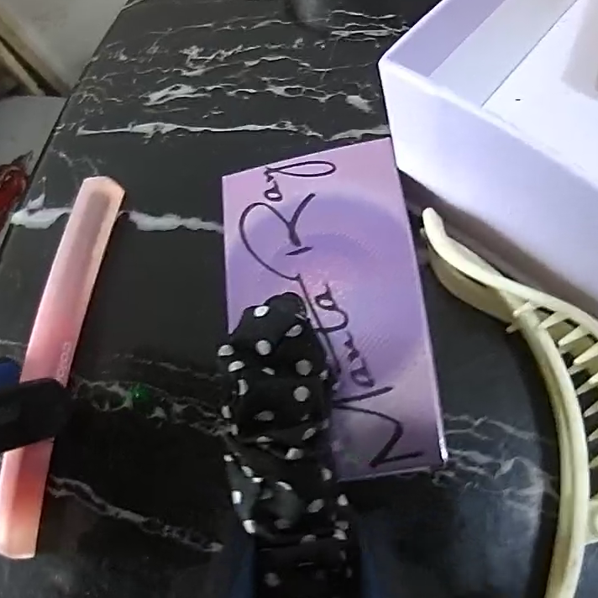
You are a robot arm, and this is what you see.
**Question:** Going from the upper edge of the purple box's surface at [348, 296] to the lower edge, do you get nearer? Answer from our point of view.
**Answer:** yep

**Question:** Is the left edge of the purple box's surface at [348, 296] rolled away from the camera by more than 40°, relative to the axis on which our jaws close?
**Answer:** nope

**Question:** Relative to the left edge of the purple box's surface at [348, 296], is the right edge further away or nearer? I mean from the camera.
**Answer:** nearer

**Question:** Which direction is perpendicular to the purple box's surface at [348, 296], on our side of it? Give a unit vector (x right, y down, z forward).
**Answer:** x=-0.28, y=-0.32, z=-0.91

